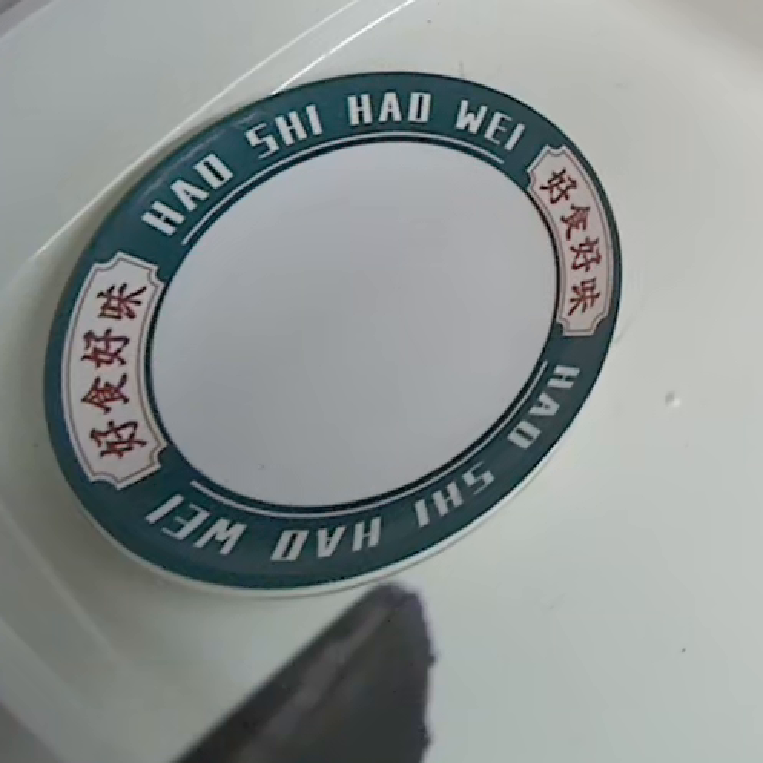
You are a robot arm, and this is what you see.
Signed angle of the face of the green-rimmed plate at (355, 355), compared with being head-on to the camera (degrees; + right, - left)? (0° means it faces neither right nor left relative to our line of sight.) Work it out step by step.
Normal (right, down, forward): [-0.16, -0.40, -0.90]
Result: -11
